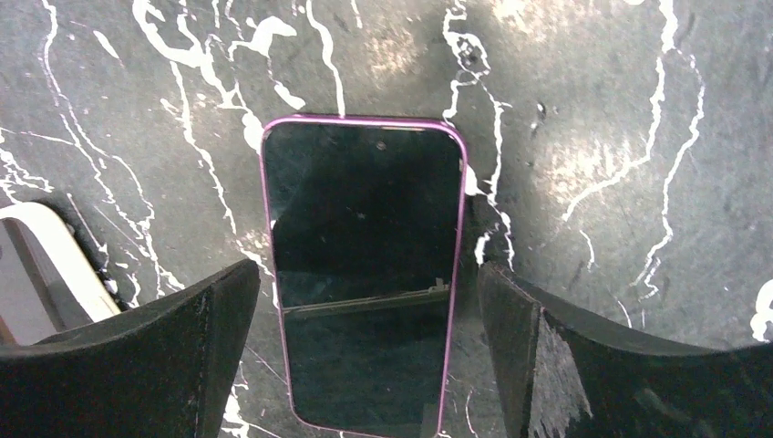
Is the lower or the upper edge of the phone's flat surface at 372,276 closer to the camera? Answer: the upper edge
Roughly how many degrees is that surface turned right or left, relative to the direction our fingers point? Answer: left by 10 degrees
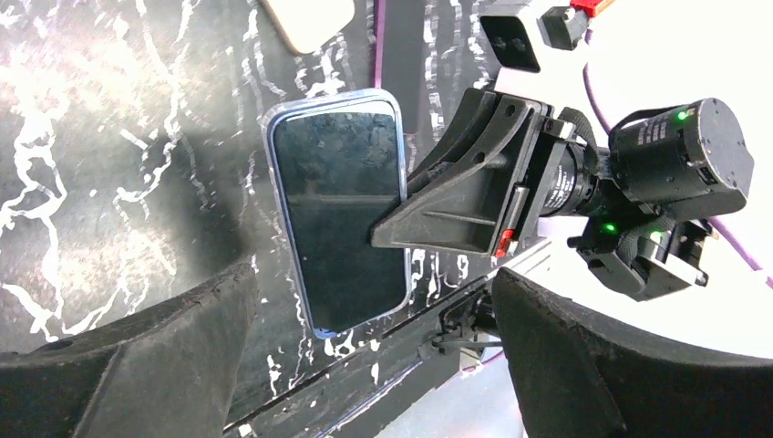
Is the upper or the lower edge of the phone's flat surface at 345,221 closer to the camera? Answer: the upper edge
